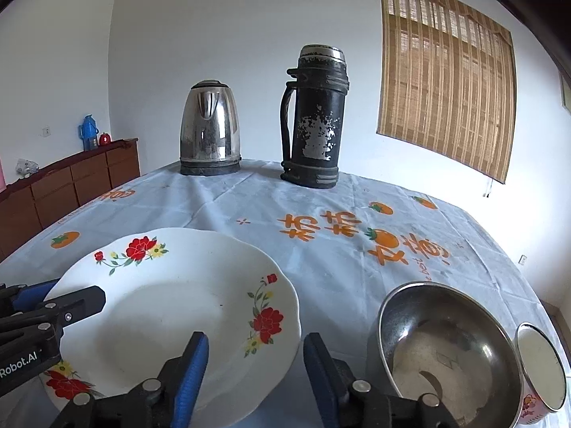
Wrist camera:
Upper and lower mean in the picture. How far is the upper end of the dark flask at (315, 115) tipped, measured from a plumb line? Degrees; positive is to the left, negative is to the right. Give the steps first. Ends: upper (321, 44); lower (307, 187)
Axis, lower to upper (right, down, forward): [0.11, -0.91, -0.40]
Up: [0.10, -0.91, -0.39]
Result: -1
